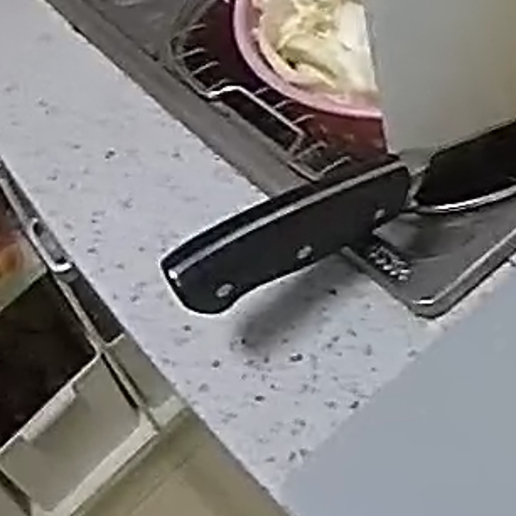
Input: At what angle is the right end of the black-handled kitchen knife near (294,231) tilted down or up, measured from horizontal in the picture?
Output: 25 deg up
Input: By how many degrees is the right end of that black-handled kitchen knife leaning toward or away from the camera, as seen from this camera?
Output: 24 deg away
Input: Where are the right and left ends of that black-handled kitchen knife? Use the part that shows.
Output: (419,173) and (171,291)
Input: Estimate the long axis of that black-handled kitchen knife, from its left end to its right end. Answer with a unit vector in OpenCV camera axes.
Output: [0.85, -0.39, 0.37]
